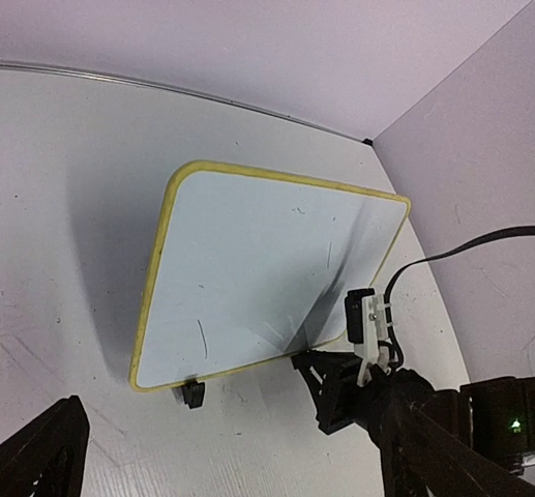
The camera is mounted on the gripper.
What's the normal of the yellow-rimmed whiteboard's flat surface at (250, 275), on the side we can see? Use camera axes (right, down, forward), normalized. [0.56, 0.53, -0.63]
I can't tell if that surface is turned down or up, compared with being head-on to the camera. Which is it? Down.
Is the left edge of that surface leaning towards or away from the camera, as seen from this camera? Towards.
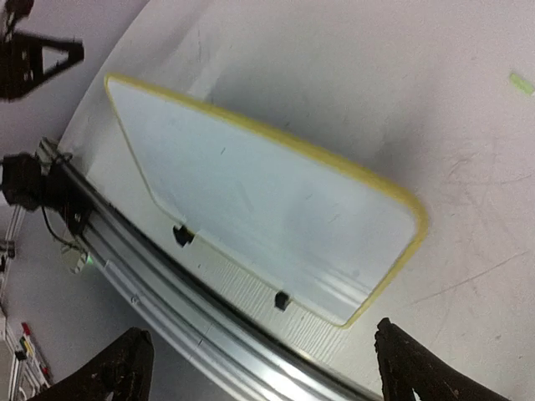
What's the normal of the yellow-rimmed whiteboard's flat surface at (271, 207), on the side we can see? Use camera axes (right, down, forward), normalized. [-0.58, 0.64, -0.50]
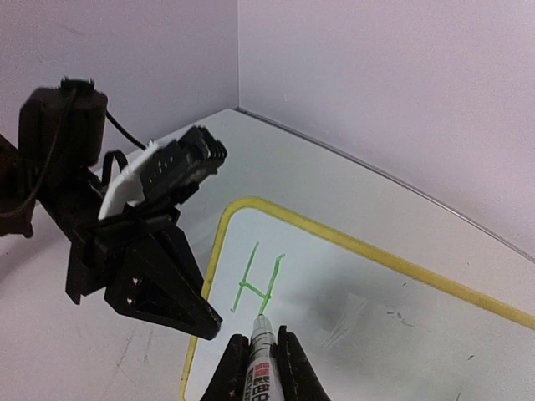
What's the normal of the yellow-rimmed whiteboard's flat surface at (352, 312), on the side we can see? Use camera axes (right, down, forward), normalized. [-0.43, 0.11, -0.90]
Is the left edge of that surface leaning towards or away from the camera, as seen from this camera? Away.
